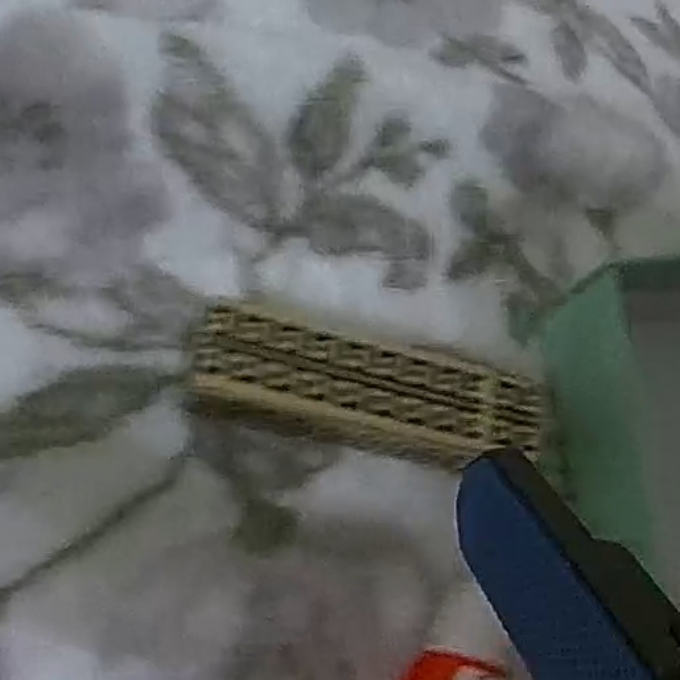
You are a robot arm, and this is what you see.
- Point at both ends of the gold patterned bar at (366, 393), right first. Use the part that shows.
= (545, 435) and (186, 347)
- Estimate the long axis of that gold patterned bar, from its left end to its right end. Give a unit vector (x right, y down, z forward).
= (0.94, 0.25, 0.25)
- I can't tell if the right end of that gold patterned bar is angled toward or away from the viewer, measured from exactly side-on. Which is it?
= away from the viewer
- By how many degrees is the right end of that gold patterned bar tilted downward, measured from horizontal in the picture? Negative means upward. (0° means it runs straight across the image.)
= 14
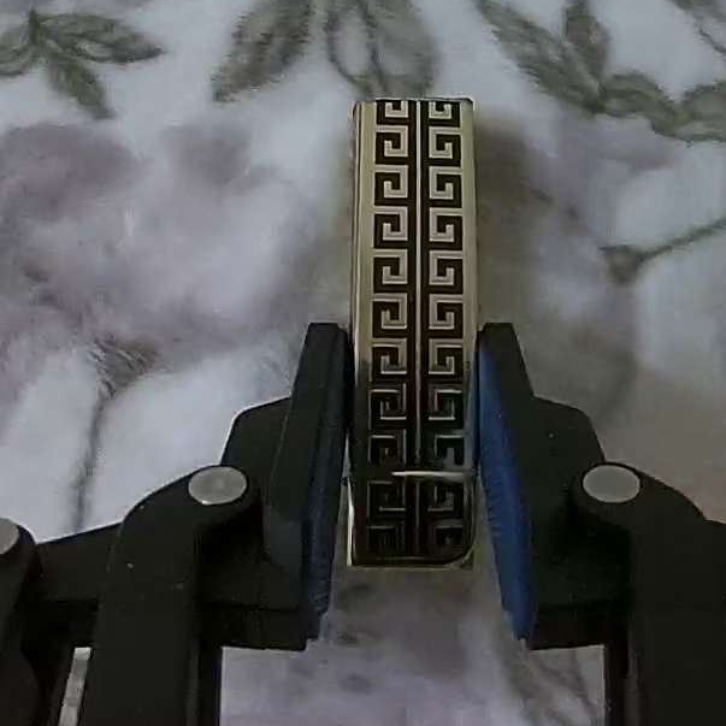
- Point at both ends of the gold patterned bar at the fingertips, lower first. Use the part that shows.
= (411, 566) and (415, 99)
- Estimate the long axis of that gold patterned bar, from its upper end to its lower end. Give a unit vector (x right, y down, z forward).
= (-0.02, 1.00, -0.01)
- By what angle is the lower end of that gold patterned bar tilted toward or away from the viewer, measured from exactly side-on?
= 3 degrees toward the viewer
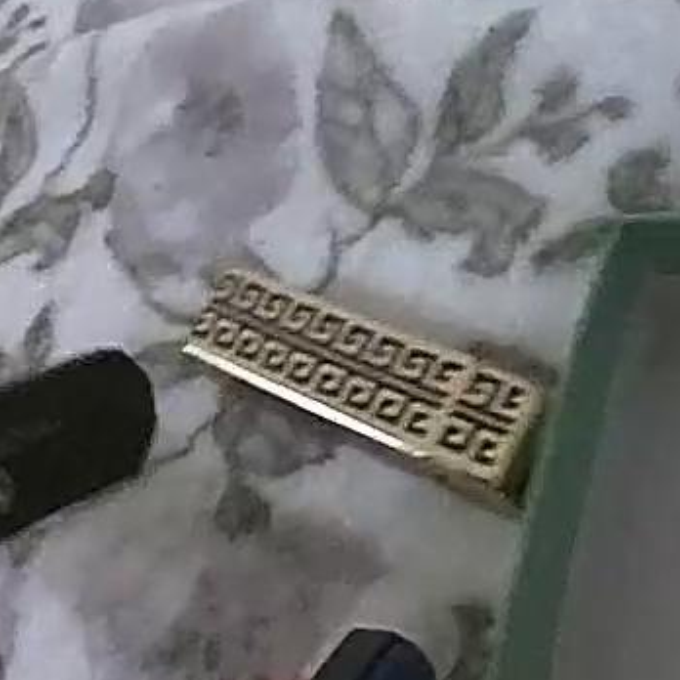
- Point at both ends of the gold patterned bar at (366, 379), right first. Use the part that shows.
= (537, 452) and (199, 302)
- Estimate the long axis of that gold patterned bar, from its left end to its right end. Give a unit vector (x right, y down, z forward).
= (0.71, 0.29, -0.64)
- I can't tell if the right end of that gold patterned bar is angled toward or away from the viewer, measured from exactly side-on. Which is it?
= toward the viewer
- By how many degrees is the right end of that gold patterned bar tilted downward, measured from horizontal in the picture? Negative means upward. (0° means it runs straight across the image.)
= 24
